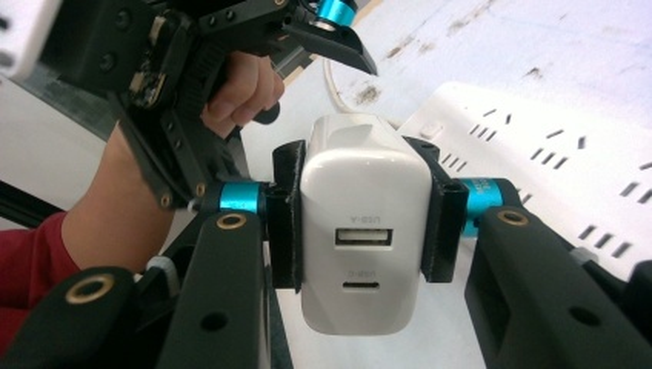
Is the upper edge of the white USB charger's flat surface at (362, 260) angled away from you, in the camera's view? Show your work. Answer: Normal (right, down, forward): (-0.02, 0.34, -0.94)
Result: no
